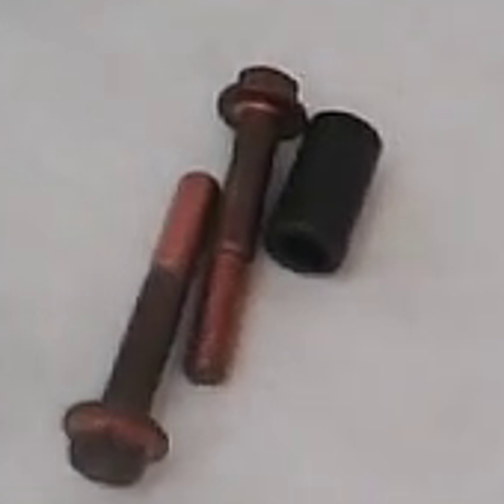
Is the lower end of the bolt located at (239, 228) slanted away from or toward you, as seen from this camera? toward me
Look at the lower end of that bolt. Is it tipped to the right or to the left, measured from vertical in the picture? to the left
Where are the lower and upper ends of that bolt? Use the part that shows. (208, 385) and (271, 68)
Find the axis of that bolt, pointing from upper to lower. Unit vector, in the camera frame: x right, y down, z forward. [-0.16, 0.84, -0.52]
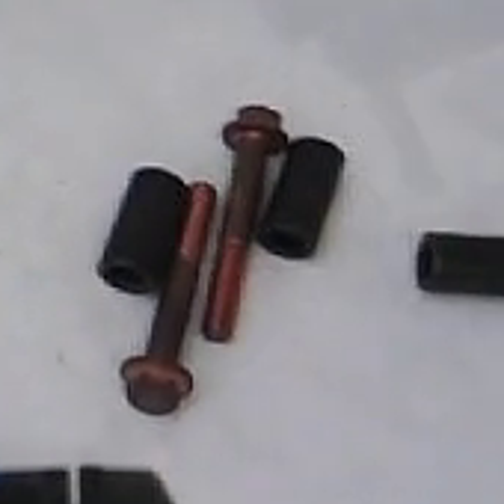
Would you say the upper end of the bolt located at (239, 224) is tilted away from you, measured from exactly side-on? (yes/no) yes
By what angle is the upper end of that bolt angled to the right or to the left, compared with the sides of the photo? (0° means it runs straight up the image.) to the right by 11°
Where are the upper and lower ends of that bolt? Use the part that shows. (261, 107) and (216, 342)
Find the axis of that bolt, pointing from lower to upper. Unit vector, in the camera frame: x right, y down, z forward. [0.16, -0.87, 0.47]
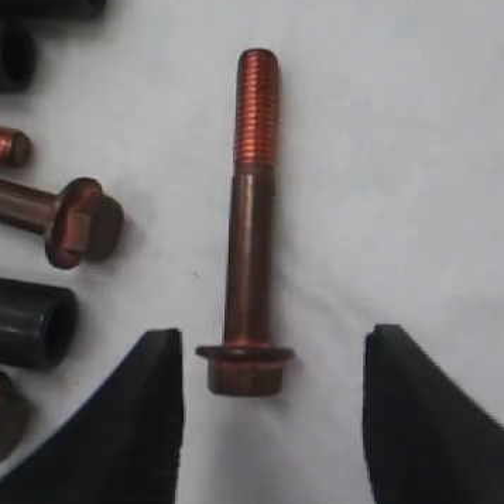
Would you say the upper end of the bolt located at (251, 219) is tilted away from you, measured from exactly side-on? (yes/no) yes
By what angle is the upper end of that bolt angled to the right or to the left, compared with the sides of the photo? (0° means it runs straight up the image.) to the right by 2°
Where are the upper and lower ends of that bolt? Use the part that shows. (258, 49) and (244, 395)
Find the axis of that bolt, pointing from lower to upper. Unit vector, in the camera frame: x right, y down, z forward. [0.04, -1.00, 0.09]
